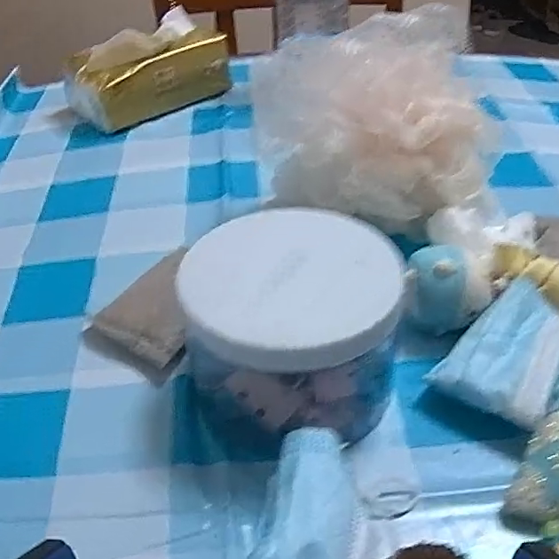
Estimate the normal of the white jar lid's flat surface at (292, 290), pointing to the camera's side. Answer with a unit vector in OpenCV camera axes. x=-0.03, y=-0.78, z=-0.63
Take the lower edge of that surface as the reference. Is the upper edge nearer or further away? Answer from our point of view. Further away.
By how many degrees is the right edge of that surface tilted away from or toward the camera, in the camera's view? 1° toward.
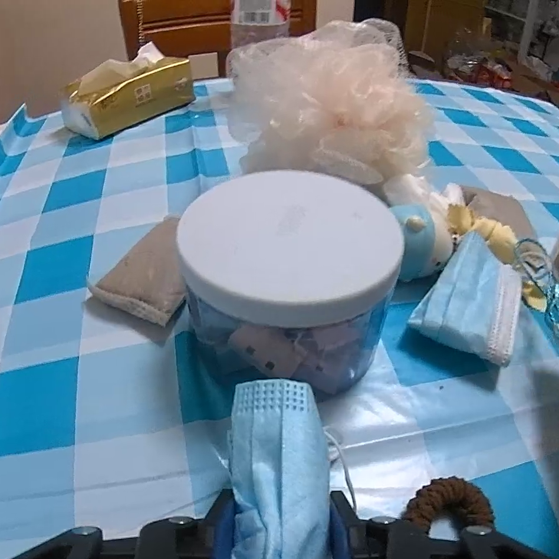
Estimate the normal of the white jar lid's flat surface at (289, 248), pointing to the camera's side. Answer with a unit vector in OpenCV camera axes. x=0.02, y=-0.73, z=-0.68
